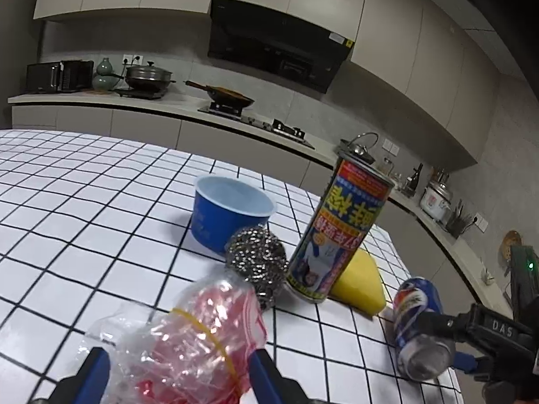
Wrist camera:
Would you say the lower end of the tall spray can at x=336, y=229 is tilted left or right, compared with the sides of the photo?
Left.
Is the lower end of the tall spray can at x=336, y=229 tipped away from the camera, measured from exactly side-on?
Yes.
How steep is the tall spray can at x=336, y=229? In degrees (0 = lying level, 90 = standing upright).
87°.
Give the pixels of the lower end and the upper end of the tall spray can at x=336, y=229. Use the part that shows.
x=296, y=293 and x=370, y=163
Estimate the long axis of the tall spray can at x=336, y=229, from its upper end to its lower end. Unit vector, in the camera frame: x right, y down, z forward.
(-0.39, 0.87, 0.31)
